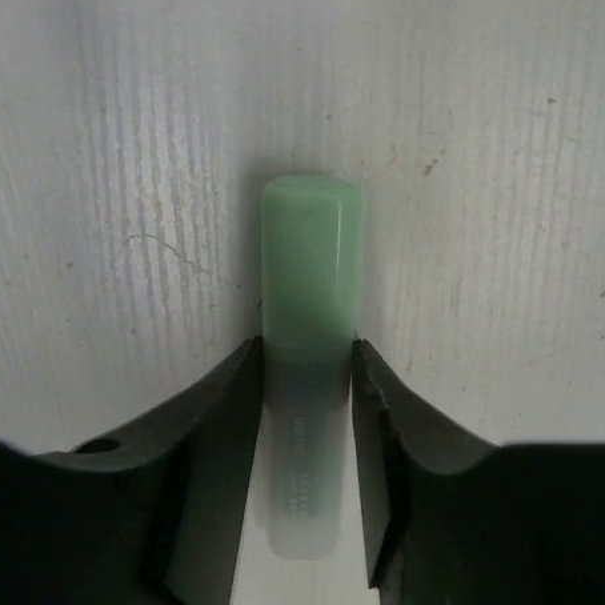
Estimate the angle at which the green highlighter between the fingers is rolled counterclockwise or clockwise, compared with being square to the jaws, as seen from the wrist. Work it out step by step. Ends: upper (x=313, y=176); lower (x=303, y=559)
Axis, lower to upper (right, down, forward): (0.02, -0.92, -0.39)
Fingers: (0.04, -0.79, 0.62)
Result: 2° clockwise
